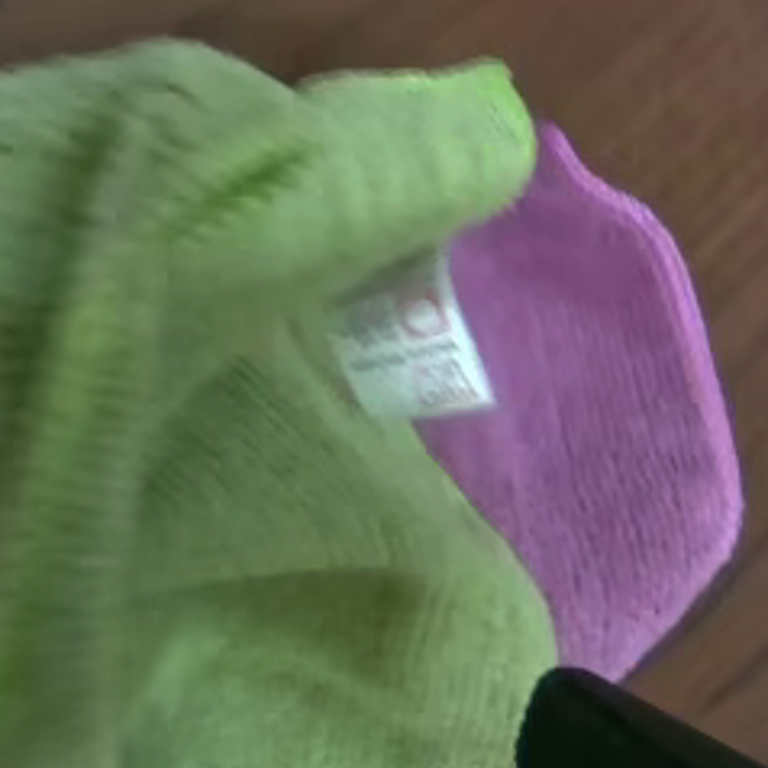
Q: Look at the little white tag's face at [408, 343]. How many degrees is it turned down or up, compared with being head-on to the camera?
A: 19 degrees down
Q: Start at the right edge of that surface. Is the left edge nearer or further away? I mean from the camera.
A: nearer
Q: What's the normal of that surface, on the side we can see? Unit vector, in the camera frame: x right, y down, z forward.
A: x=0.27, y=0.35, z=-0.90
